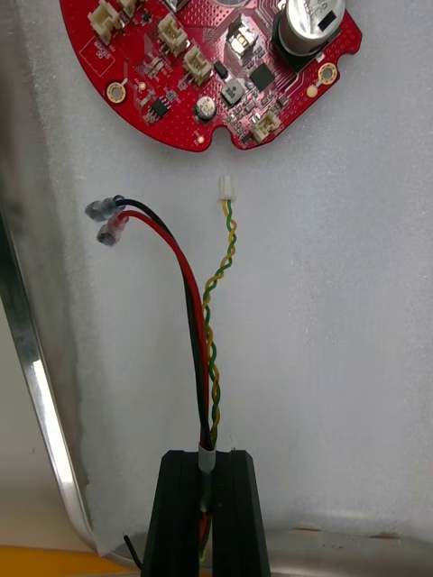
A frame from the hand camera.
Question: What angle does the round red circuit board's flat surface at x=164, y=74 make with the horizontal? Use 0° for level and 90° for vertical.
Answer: 7°

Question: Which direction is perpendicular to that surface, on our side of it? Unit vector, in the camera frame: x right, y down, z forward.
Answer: [0.02, 0.30, -0.95]

